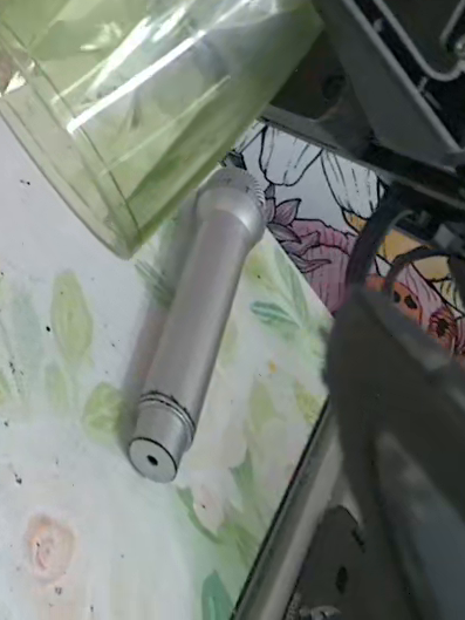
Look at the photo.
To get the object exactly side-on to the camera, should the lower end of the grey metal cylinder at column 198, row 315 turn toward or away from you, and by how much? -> turn it 45 degrees away from me
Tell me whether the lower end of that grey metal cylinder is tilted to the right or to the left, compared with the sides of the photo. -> to the left
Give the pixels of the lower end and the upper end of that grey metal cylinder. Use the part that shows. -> column 145, row 476 and column 246, row 171
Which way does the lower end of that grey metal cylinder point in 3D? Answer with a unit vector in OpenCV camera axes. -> [-0.26, 0.66, -0.71]
